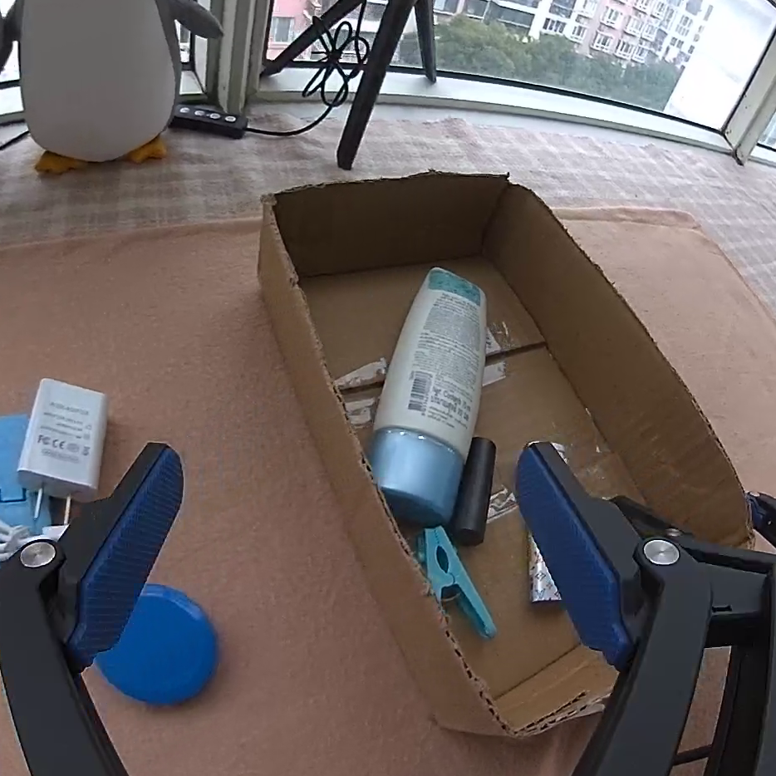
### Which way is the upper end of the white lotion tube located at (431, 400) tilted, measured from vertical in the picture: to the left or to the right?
Right.

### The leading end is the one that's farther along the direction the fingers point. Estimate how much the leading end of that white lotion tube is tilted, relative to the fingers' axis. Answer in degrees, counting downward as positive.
-32

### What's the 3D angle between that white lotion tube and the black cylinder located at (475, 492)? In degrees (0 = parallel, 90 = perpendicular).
6°.

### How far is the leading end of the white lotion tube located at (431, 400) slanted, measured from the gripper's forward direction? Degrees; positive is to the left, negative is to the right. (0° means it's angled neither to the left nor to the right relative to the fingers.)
-17

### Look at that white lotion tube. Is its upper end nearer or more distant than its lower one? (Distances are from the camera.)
More distant.

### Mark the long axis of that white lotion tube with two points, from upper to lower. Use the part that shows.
(455, 269) and (404, 529)

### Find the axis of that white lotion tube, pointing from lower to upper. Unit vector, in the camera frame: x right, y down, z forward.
(0.21, -0.80, 0.56)

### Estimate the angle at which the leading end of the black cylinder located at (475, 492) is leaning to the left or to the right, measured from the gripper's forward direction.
21° right.

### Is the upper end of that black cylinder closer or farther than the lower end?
Farther.

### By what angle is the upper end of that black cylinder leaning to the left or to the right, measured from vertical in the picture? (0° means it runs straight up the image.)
12° right.

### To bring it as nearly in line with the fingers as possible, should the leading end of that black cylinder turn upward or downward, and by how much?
Turn it 28° down.

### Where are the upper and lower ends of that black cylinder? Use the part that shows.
(486, 437) and (463, 545)

